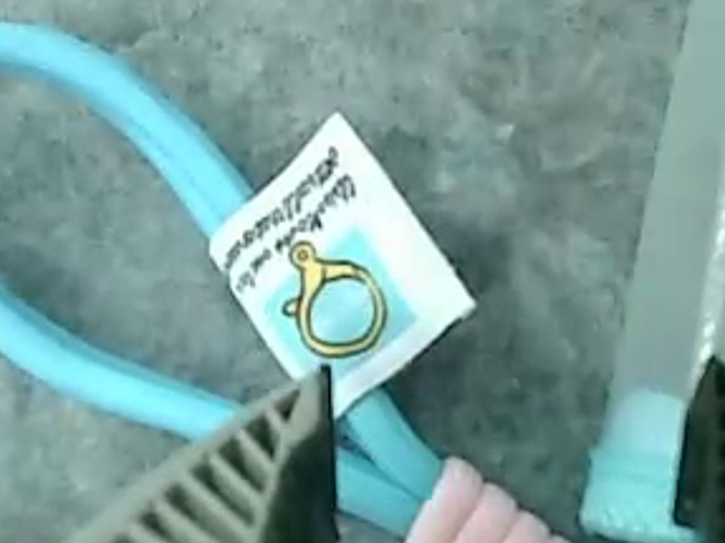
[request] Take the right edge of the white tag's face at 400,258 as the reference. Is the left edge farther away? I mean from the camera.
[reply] Yes
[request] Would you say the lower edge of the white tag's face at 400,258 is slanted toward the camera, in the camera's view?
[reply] Yes
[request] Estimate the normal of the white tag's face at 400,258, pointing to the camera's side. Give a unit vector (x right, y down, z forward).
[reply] x=-0.28, y=-0.16, z=-0.95
